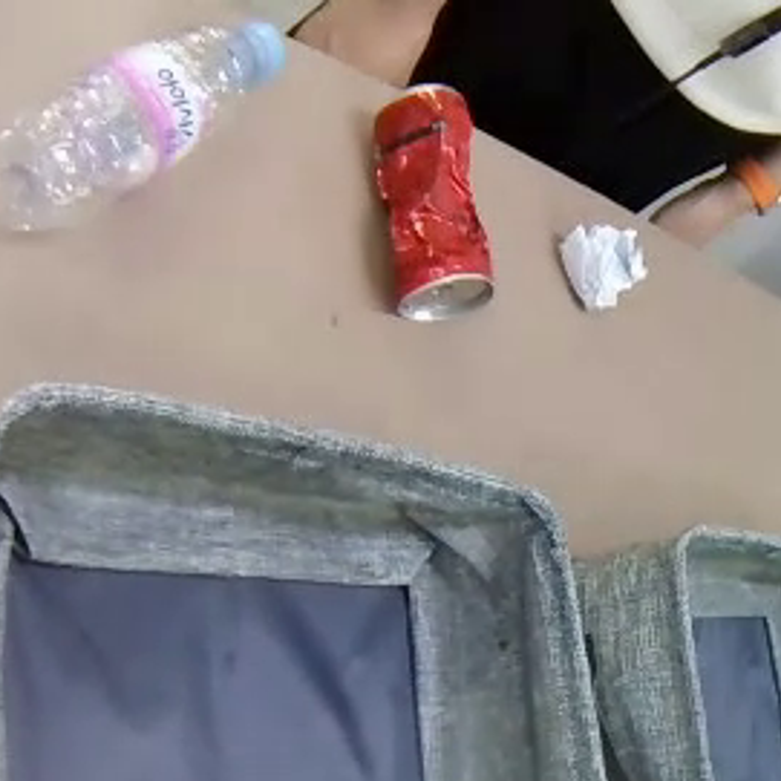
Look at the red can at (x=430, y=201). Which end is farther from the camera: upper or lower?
Upper.

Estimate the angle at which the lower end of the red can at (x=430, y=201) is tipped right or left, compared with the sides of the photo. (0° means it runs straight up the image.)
Right by 8°.

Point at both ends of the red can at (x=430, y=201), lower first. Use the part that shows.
(x=447, y=316) and (x=416, y=87)

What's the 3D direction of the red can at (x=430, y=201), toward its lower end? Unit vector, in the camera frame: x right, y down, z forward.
x=0.18, y=0.95, z=-0.26

